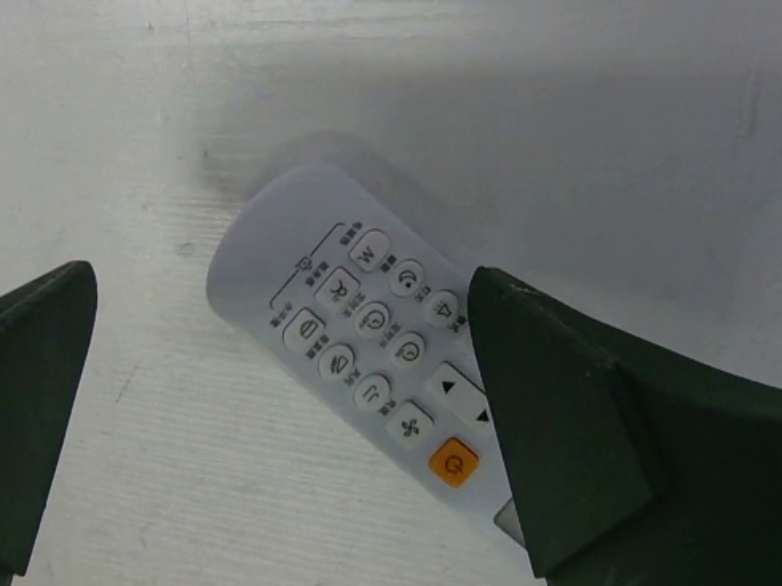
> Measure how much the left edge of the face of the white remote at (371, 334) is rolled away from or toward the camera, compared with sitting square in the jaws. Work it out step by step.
Normal (right, down, forward): (0.05, 0.29, -0.96)
Line between the fingertips: (0.99, -0.01, 0.16)
Result: 6 degrees away
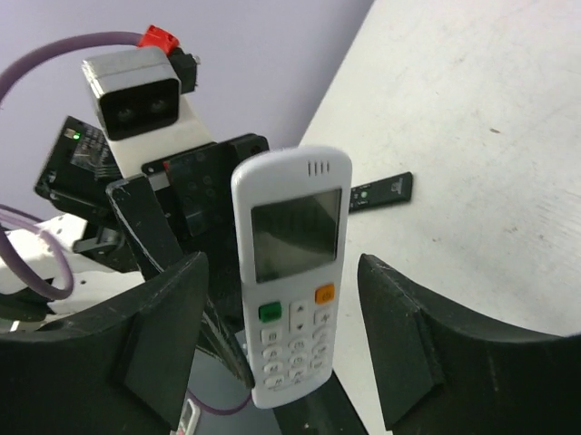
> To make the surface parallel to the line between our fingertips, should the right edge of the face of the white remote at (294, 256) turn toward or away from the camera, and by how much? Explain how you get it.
Normal (right, down, forward): (0.37, 0.48, -0.80)
Line between the fingertips: (1.00, 0.00, 0.01)
Result: Turn it 21 degrees toward the camera
